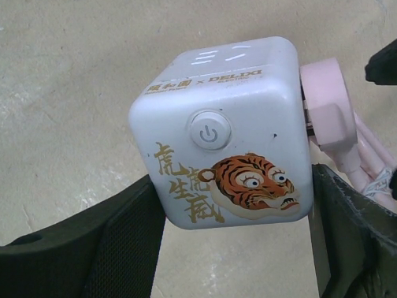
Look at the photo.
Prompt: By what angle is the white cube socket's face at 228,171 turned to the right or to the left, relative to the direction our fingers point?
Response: 4 degrees left

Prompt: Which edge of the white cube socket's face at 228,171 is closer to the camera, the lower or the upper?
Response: Upper

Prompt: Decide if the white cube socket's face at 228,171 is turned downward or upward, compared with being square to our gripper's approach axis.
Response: Up

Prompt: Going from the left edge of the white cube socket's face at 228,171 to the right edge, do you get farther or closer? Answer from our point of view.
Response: Closer

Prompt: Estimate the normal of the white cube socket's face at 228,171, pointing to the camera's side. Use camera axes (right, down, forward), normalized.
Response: x=-0.22, y=0.53, z=-0.82

